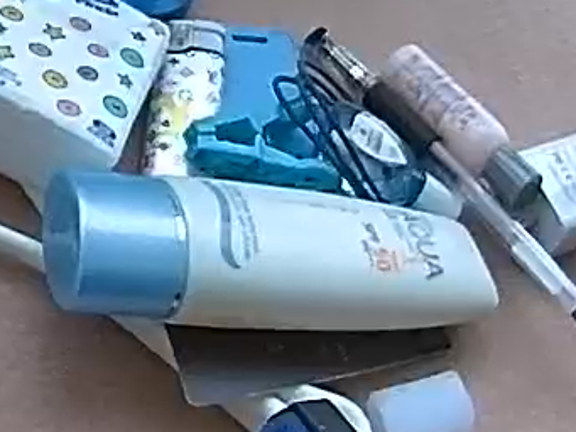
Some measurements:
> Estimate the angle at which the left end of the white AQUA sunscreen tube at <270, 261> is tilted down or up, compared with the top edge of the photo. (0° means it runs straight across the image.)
Up by 6°
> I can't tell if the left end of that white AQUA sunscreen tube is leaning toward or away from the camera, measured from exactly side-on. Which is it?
Toward
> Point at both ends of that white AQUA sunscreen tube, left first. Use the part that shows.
<39, 236> and <499, 282>
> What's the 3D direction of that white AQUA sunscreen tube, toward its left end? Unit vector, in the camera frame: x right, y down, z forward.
(-0.86, -0.11, -0.50)
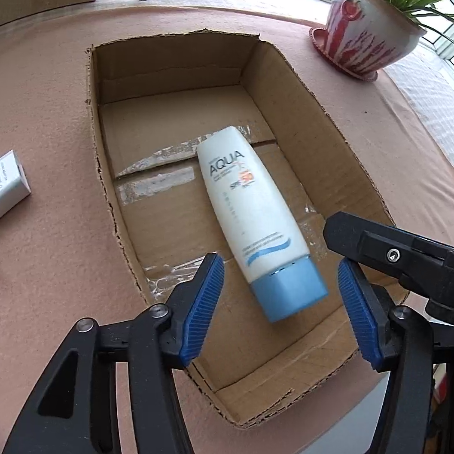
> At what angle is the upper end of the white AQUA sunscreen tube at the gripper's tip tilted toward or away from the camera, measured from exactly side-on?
Away by 20°
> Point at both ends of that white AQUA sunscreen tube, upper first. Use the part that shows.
<214, 132> and <302, 310>
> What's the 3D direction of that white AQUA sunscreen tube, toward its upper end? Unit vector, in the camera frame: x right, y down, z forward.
(-0.38, -0.87, 0.33)
